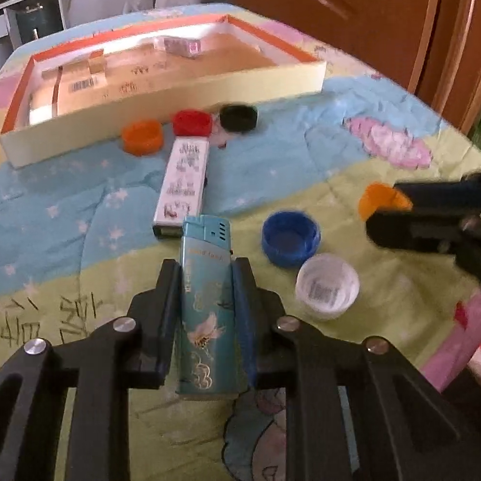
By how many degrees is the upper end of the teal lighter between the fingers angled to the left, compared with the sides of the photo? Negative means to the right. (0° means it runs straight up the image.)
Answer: -1
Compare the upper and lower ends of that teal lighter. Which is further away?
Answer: upper
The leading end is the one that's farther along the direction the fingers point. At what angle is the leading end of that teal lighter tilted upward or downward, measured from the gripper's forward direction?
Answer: up by 36°
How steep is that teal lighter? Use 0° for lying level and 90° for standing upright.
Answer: 5°
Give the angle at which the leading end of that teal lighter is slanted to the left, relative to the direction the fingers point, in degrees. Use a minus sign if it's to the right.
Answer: -1
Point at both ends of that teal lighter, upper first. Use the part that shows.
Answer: (207,214) and (205,398)
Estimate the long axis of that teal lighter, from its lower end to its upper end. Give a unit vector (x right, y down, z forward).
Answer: [-0.05, -0.87, 0.48]
